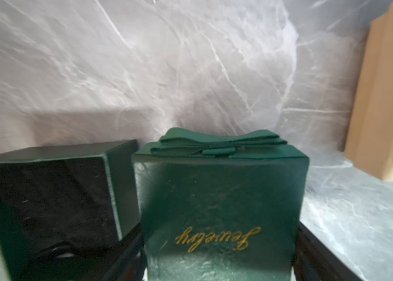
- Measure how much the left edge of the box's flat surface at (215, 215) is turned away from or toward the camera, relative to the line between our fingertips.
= 3 deg toward
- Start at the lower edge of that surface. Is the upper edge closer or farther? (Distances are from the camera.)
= closer
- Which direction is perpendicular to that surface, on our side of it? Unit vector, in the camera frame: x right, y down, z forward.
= [-0.10, 0.22, -0.97]
